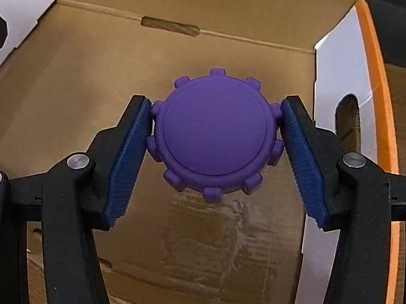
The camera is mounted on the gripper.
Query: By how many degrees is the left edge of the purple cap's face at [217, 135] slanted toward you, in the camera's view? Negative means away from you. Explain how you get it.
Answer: Normal (right, down, forward): [-0.07, -0.24, -0.97]
Result: -1
